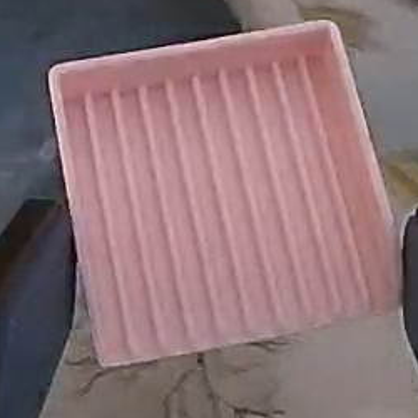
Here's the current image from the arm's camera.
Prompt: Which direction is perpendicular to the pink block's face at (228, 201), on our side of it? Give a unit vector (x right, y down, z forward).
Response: (0.00, -0.27, -0.96)

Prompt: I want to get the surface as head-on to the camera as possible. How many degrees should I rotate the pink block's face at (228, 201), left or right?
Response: Turn it left by 1 degree.

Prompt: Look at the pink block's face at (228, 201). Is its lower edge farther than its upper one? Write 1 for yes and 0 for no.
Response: 0

